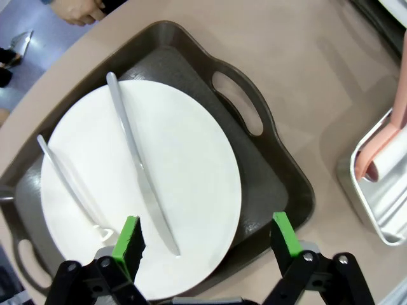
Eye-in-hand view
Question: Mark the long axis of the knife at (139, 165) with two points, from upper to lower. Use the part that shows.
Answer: (109, 72) and (175, 256)

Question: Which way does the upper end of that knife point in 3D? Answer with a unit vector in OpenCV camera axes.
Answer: [-0.33, -0.94, -0.03]

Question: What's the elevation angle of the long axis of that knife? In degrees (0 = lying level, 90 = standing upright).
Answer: 9°

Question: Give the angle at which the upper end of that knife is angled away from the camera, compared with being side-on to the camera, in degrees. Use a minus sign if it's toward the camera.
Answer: 0

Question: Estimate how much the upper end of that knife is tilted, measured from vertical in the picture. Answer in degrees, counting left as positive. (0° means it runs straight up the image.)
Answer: 20

